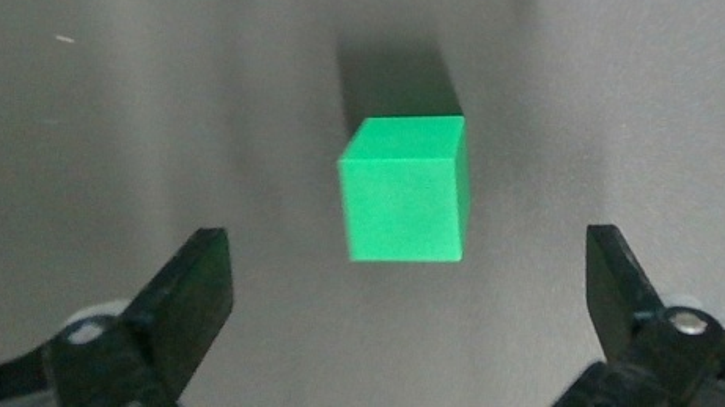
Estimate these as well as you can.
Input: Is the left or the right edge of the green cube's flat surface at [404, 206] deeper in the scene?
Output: Left
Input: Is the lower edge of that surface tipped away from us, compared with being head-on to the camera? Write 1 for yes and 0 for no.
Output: 1
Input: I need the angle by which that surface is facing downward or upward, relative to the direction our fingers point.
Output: 0°
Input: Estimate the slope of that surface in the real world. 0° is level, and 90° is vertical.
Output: 8°
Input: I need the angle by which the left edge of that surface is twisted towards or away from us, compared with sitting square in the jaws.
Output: 6° away
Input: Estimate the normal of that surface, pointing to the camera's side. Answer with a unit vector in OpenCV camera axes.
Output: (-0.24, 0.35, -0.90)
